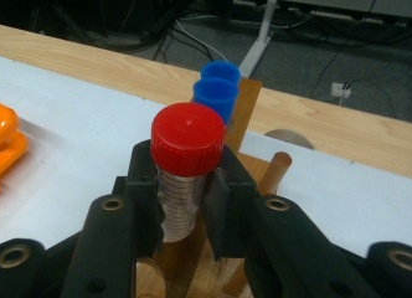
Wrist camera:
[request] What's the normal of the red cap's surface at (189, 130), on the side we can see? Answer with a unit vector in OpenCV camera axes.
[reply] [0.13, -0.60, -0.79]
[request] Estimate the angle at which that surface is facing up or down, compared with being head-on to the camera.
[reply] 41° up.
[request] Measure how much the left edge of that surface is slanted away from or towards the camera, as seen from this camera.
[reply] 6° towards.
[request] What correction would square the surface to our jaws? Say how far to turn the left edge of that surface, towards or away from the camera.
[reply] Turn it 2° towards the camera.
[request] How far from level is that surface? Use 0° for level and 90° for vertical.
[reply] 4°.
